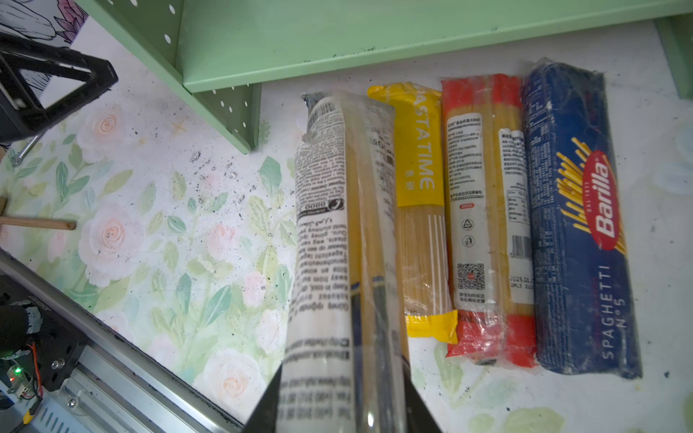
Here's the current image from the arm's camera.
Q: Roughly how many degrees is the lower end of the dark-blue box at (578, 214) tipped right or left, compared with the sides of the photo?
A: Right by 6 degrees.
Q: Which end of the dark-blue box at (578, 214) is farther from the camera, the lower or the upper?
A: Upper.
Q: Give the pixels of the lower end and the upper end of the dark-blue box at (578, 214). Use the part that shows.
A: (595, 382) and (561, 52)
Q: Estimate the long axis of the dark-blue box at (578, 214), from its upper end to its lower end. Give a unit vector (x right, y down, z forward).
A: (-0.05, 0.97, -0.22)
